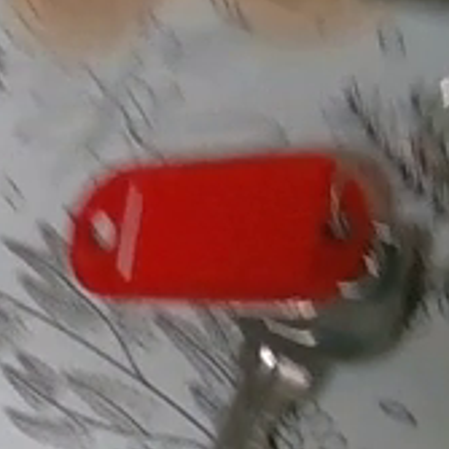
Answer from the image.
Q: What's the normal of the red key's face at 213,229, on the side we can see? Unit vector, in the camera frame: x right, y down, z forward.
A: x=-0.51, y=-0.29, z=-0.81
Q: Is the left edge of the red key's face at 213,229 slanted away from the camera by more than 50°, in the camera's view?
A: no
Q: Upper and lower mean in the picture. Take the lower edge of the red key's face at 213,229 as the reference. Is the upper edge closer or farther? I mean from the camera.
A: farther
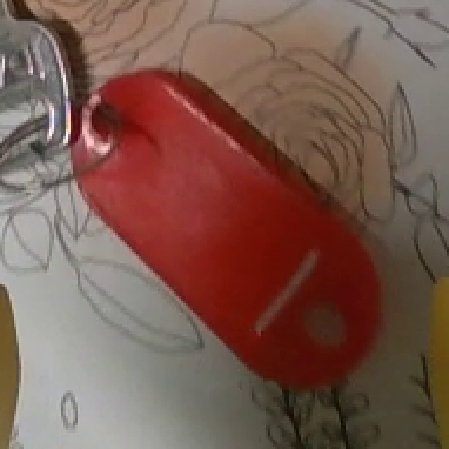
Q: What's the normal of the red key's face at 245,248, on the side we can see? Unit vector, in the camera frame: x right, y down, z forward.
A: x=-0.34, y=0.19, z=-0.92
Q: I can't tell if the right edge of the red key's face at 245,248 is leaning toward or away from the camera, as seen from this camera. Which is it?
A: toward the camera
